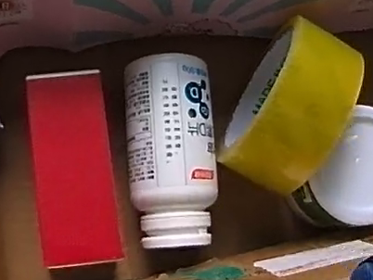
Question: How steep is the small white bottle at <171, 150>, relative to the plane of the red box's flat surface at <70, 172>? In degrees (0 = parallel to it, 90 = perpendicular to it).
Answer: 4°.

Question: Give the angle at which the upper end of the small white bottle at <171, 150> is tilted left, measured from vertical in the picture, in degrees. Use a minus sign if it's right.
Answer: 3

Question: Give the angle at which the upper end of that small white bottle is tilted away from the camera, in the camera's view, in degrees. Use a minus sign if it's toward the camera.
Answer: 7

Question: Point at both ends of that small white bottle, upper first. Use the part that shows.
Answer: <165, 53> and <176, 248>

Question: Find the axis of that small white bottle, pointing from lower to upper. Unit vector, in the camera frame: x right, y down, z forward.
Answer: [-0.07, -0.99, 0.14]

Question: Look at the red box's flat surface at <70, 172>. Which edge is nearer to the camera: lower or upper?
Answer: Lower.

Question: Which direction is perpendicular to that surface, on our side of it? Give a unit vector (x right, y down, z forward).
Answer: [0.20, -0.21, -0.96]

